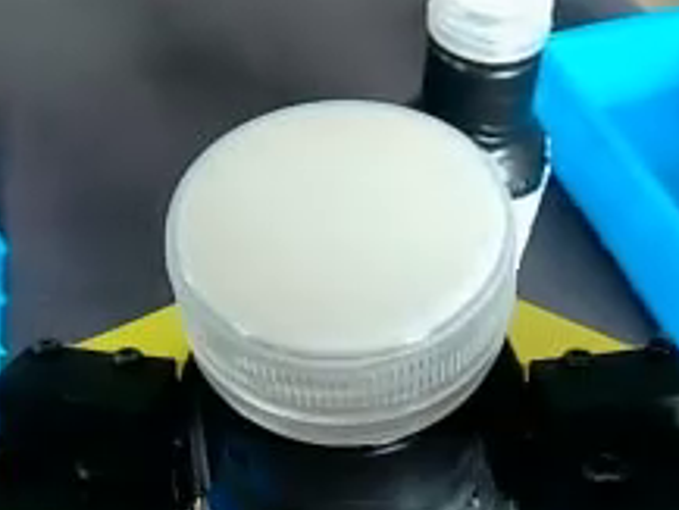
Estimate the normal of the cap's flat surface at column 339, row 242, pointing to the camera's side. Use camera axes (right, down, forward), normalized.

(-0.04, -0.48, -0.88)

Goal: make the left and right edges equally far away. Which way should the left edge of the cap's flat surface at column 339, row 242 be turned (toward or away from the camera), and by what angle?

Turn it toward the camera by 2°

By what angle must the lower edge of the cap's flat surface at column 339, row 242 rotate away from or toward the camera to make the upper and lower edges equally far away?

Turn it away from the camera by 30°

